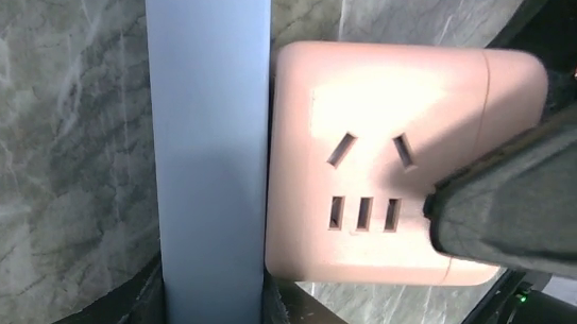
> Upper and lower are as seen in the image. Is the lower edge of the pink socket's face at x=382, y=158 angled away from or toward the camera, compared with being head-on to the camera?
away from the camera
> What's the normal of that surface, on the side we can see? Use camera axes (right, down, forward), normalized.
[0.07, 0.21, -0.98]
